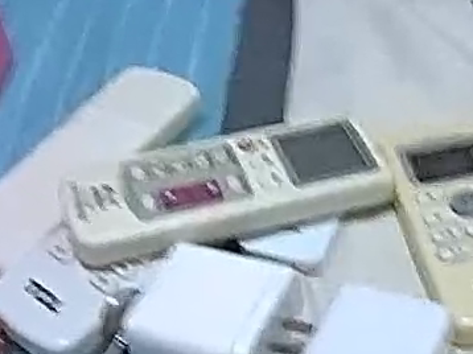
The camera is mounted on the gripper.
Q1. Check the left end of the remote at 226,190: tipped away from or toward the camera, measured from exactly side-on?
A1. Toward

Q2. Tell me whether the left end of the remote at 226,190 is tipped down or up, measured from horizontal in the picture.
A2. Down

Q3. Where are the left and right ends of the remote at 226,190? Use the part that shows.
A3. 66,227 and 386,153

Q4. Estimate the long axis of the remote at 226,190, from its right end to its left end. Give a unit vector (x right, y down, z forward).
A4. (-0.95, 0.22, -0.22)

